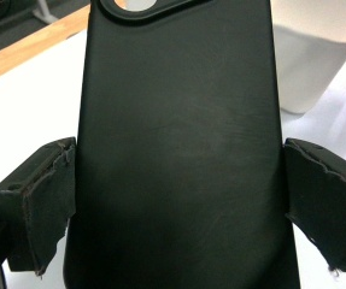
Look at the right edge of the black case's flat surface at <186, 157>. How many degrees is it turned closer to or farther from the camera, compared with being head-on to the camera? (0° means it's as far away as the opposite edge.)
farther by 3 degrees
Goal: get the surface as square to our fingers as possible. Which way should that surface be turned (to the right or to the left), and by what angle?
turn it right by 4 degrees
